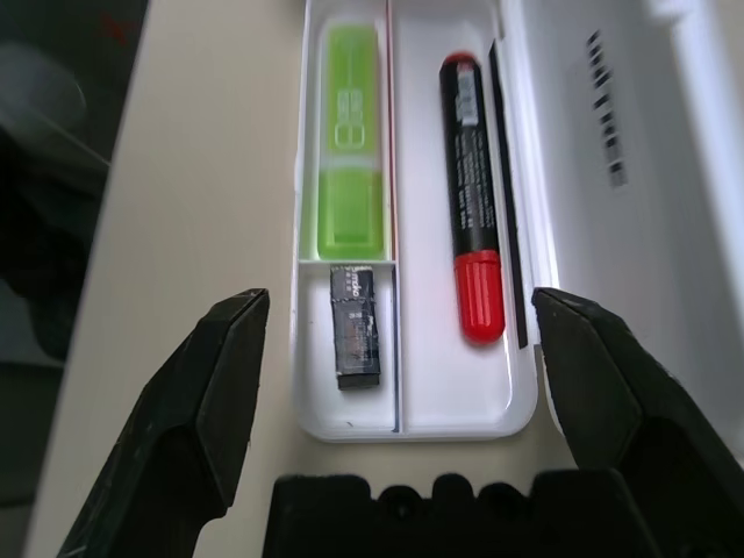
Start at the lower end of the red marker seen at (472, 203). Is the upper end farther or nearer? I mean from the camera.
Farther.
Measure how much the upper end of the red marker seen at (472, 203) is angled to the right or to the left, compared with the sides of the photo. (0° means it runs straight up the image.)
Left by 6 deg.
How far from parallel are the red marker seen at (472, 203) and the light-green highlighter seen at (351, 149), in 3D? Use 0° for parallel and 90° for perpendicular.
2 deg.
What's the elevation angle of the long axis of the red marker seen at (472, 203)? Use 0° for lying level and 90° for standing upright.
1 deg.
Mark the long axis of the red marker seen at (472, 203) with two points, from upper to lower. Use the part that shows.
(456, 53) and (485, 343)
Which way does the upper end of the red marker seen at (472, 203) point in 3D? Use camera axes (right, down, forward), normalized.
x=-0.03, y=-0.97, z=0.26
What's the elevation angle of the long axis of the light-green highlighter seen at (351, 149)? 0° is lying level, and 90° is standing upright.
0 deg.
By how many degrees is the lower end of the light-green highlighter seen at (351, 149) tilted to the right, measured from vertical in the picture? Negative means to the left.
0
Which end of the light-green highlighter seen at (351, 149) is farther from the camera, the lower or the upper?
Upper.
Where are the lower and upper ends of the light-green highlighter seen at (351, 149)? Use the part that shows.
(351, 259) and (351, 24)
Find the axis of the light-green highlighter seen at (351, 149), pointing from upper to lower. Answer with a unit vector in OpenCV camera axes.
x=0.01, y=0.96, z=-0.28
